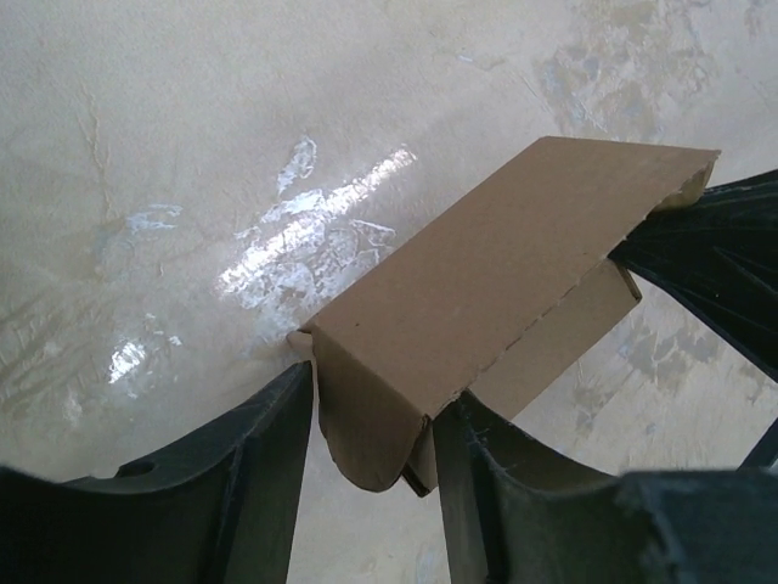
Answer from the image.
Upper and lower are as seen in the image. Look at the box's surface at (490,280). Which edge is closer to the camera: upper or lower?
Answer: lower
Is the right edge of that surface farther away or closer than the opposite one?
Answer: closer
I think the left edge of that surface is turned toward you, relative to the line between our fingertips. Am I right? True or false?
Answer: false
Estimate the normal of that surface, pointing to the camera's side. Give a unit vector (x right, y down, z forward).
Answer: (-0.33, -0.70, -0.64)
